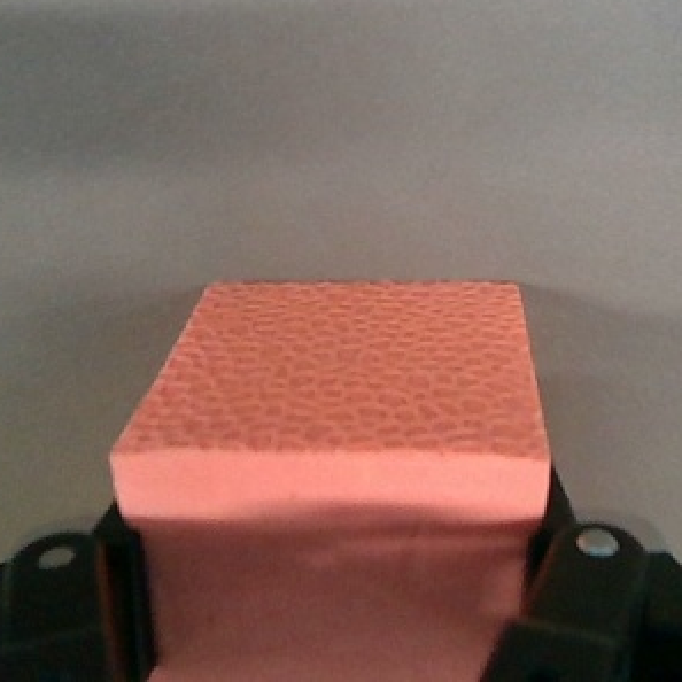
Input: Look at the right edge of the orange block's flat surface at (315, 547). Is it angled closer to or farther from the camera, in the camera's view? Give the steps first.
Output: Normal (right, down, forward): [-0.10, 0.46, -0.88]
Result: Closer to the camera.
